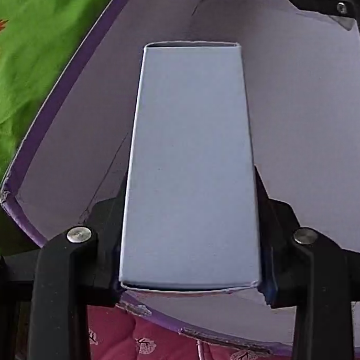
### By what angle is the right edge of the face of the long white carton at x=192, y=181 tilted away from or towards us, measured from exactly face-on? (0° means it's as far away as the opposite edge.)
0 degrees

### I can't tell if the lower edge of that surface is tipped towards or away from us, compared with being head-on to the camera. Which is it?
towards

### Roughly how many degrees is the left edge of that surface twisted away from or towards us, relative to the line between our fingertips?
1 degree away

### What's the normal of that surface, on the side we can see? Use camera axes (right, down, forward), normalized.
(-0.04, -0.37, -0.93)

